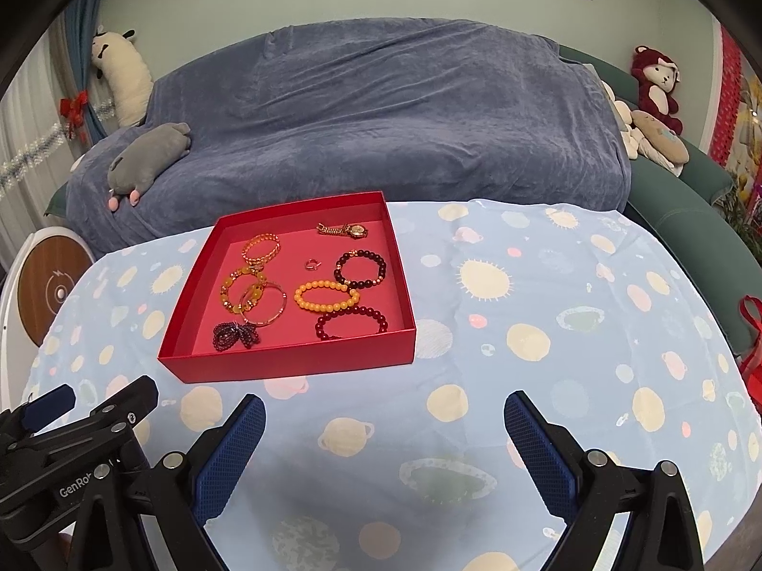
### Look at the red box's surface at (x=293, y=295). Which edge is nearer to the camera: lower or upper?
lower

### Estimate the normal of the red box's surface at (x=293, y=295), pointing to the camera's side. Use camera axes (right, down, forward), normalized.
x=-0.04, y=-0.71, z=-0.70

